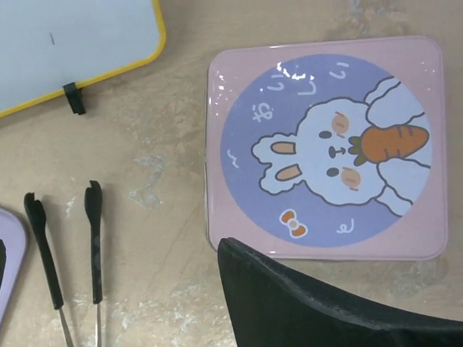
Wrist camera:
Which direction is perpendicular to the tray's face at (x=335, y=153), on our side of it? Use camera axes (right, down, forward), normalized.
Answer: (0.12, -0.12, -0.99)
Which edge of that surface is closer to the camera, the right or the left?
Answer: The left edge.
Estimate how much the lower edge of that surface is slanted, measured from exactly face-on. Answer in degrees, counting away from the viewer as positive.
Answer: -10
